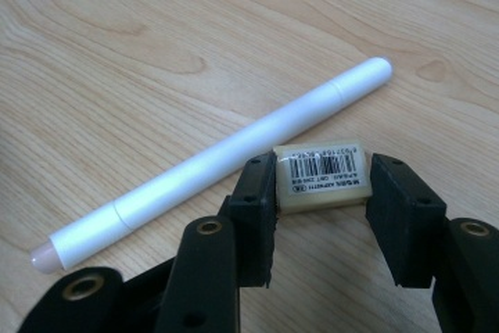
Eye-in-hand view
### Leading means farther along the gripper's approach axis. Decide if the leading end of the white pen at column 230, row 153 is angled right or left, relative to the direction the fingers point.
right

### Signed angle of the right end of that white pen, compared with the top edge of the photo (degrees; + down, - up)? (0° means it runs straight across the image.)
-30

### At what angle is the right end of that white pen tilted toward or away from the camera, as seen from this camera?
7 degrees away

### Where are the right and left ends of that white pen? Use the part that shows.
column 390, row 62 and column 34, row 265

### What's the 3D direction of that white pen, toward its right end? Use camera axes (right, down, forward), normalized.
[0.85, -0.51, 0.12]

